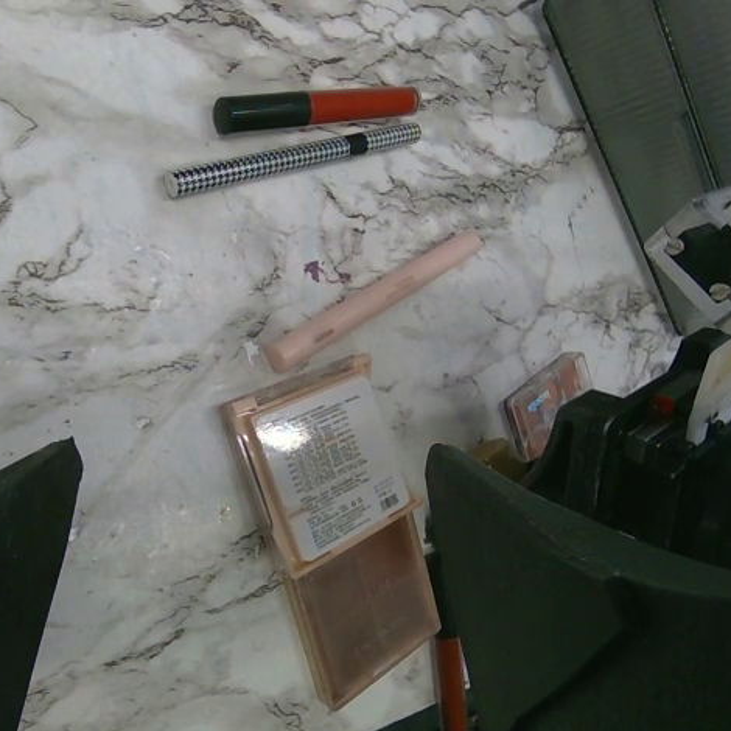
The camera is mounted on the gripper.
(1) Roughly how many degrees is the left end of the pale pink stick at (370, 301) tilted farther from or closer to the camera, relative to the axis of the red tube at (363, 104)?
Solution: Farther by 2 degrees
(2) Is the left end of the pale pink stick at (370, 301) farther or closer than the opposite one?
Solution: Closer
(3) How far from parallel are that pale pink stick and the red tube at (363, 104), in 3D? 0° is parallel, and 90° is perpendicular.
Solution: 10 degrees
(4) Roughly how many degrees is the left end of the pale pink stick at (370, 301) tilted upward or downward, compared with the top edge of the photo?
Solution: Down by 31 degrees
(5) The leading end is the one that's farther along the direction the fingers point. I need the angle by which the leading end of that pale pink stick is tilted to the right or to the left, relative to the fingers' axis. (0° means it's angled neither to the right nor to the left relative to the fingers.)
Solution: Right by 47 degrees
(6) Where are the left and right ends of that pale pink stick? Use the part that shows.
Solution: (269, 362) and (479, 236)
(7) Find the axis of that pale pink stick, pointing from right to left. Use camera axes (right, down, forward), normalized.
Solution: x=-0.66, y=0.45, z=-0.61
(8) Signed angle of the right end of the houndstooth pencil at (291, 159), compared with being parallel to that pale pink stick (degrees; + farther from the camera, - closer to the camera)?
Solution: -3
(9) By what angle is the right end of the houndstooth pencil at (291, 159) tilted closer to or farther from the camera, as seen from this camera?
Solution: Farther by 38 degrees
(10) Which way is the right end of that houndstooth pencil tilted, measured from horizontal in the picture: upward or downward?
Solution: Up
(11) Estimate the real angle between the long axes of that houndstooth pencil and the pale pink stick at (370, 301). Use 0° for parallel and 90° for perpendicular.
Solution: 7 degrees
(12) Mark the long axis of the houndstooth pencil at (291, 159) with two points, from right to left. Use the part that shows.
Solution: (421, 132) and (165, 186)
